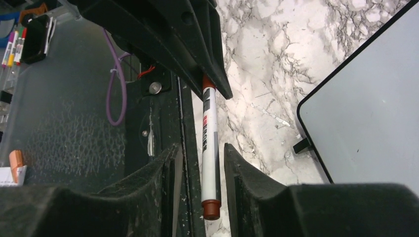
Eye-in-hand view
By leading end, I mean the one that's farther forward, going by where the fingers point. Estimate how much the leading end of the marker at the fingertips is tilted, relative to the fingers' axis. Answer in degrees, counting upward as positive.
-2

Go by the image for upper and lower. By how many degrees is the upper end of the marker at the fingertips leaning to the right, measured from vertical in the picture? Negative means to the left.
-2

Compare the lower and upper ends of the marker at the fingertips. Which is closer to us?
lower

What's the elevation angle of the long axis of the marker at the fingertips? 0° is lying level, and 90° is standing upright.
20°

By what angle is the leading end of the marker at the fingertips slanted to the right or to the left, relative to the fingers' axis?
1° left

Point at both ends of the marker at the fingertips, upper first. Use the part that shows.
(208, 75) and (212, 220)

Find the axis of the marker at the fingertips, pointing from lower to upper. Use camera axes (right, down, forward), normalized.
(-0.02, -0.74, 0.67)

